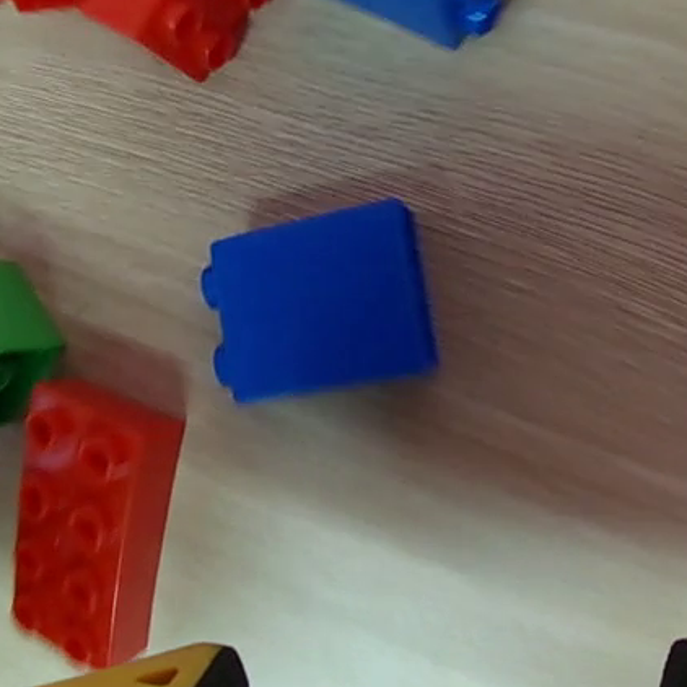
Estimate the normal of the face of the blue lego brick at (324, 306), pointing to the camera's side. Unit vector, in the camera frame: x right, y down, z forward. [-0.27, 0.02, -0.96]
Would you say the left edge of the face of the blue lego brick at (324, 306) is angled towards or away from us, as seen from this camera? away
